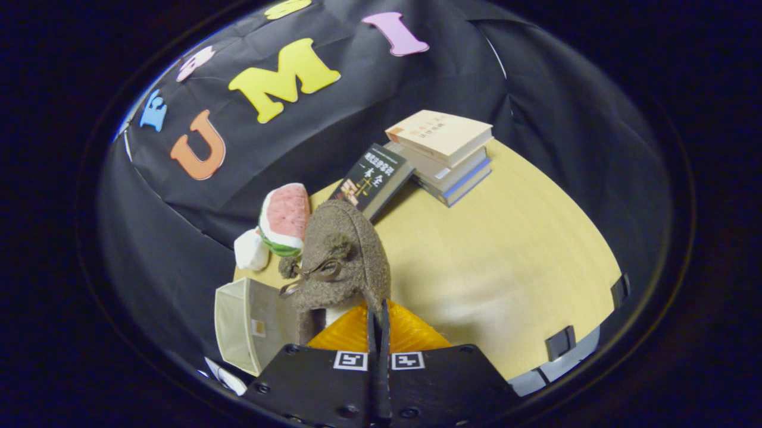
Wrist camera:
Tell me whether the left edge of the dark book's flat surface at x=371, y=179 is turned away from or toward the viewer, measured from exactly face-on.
Away
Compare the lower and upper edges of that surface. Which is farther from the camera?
Upper
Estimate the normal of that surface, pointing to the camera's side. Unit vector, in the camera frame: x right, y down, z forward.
[-0.62, -0.32, -0.72]
